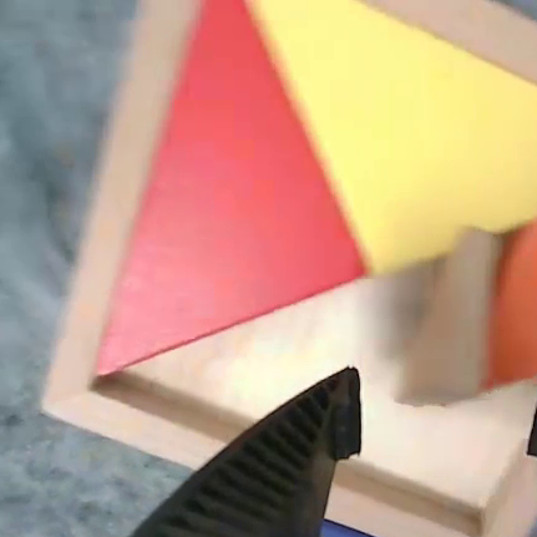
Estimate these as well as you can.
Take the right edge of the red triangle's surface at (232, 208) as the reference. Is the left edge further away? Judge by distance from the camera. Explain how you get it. Normal (right, down, forward): x=-0.22, y=0.25, z=-0.94
Result: Yes
